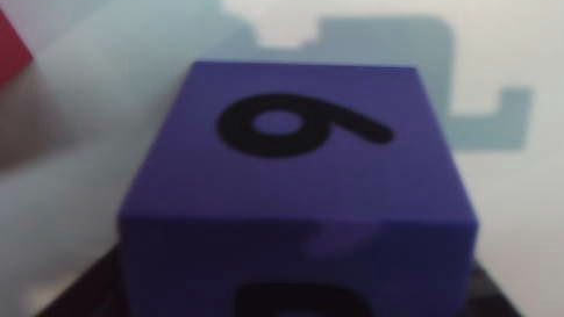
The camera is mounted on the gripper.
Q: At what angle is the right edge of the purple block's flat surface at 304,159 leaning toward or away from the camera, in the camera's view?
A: 3 degrees away from the camera
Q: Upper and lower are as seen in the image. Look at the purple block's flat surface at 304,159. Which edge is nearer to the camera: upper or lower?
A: The lower edge
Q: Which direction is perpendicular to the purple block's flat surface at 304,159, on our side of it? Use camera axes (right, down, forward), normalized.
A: (0.01, -0.85, -0.53)
